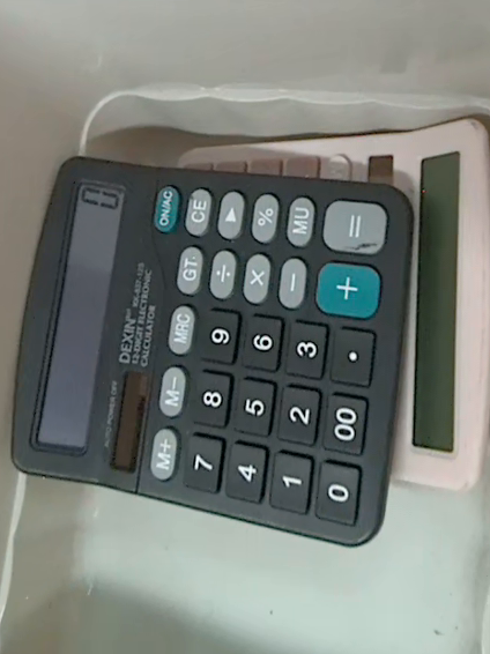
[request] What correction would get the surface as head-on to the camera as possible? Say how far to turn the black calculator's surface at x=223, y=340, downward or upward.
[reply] Turn it 1 degree downward
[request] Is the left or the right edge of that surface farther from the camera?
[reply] The left edge
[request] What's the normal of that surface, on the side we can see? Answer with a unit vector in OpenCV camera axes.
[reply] [-0.30, -0.04, -0.95]
